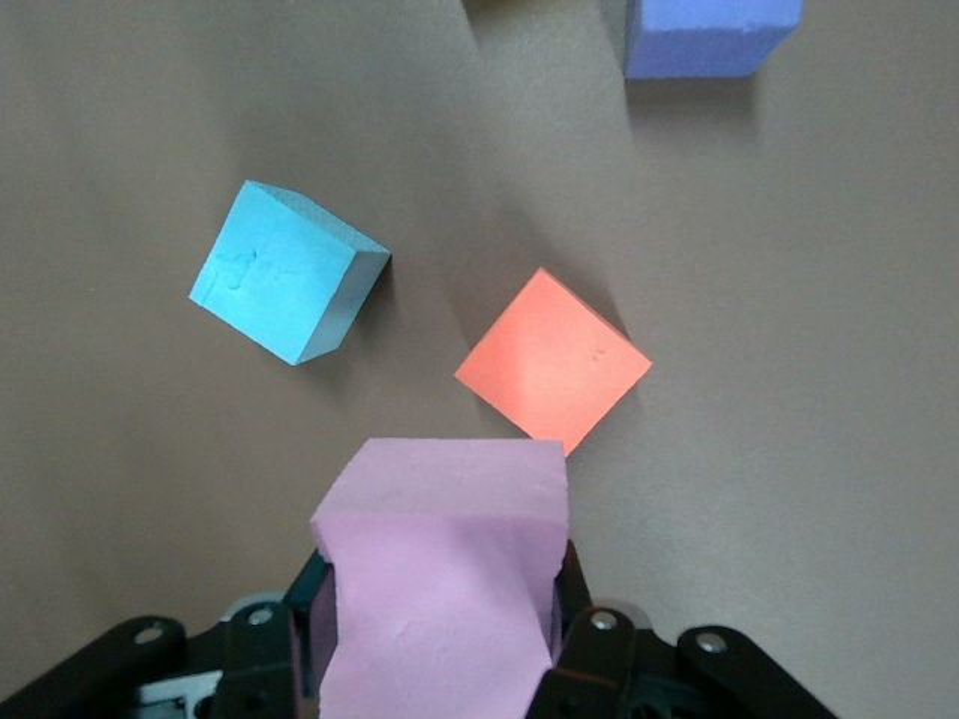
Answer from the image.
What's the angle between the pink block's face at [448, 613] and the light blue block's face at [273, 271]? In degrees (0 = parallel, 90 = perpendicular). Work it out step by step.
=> Normal (right, down, forward): (-0.07, 0.12, -0.99)
Other normal: (-0.12, 0.18, -0.98)
Result: 4 deg.
